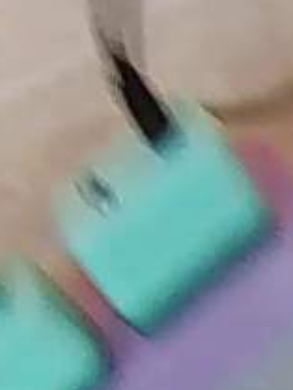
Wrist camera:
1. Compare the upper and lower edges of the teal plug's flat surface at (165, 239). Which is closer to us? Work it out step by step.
Normal (right, down, forward): [0.33, 0.53, -0.78]
Result: the upper edge
